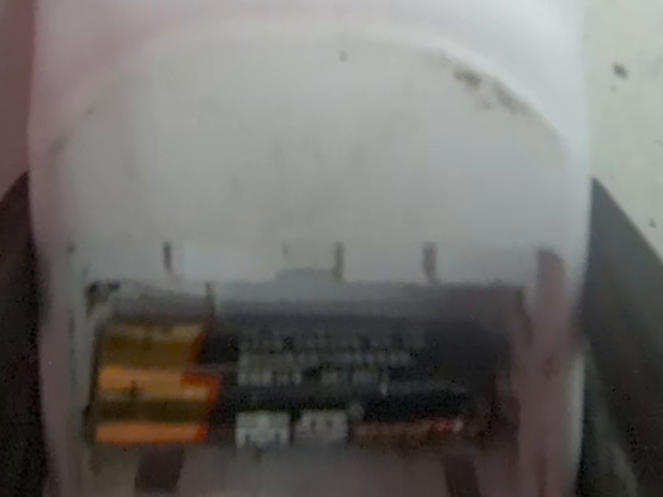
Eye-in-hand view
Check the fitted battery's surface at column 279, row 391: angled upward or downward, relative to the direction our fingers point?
upward
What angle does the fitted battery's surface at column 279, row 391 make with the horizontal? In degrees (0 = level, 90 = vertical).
5 degrees
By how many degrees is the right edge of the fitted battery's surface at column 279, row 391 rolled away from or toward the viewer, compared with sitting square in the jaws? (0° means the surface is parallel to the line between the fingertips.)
1 degree toward the viewer
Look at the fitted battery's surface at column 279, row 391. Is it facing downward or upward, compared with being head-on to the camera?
downward
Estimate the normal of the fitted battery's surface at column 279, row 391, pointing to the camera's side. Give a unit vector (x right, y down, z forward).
x=0.02, y=0.51, z=-0.86
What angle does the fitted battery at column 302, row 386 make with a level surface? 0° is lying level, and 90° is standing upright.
0 degrees
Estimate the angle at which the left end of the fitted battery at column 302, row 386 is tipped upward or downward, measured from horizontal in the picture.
1 degree downward
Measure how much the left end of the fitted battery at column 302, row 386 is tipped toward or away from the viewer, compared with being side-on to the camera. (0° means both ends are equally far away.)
2 degrees away from the viewer
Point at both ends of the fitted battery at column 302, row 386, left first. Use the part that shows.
column 91, row 391 and column 511, row 382
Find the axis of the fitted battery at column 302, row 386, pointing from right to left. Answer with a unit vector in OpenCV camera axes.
x=-1.00, y=0.03, z=-0.01
